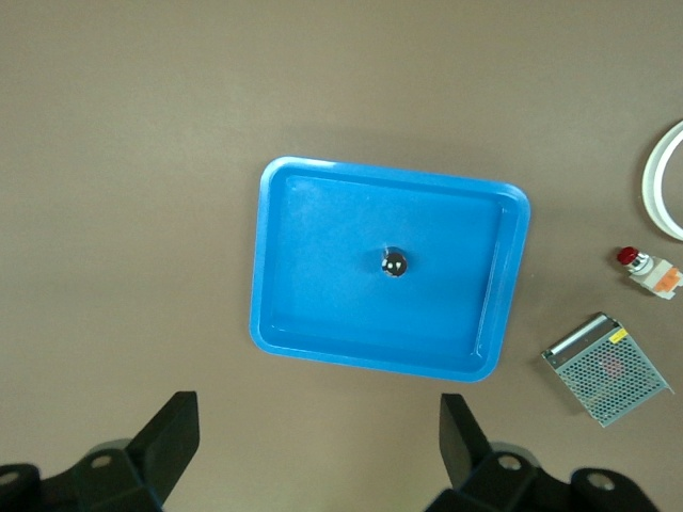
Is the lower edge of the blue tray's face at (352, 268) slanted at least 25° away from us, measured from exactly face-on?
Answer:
no
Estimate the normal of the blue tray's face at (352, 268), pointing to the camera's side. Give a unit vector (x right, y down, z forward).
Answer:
x=-0.07, y=0.20, z=-0.98
